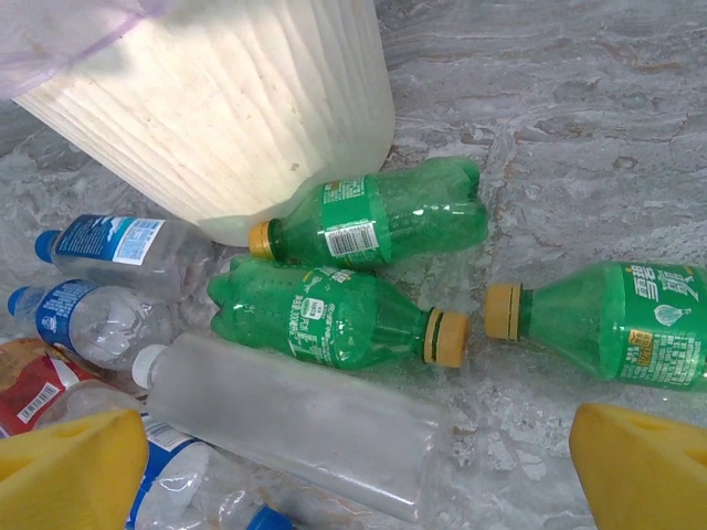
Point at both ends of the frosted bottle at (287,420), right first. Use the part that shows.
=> (438,476) and (134,363)
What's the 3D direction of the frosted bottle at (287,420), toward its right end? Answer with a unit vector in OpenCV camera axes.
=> x=0.91, y=0.18, z=-0.38
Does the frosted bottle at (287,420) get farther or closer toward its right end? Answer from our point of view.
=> Closer.
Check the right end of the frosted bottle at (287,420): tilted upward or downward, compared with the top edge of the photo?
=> Down.
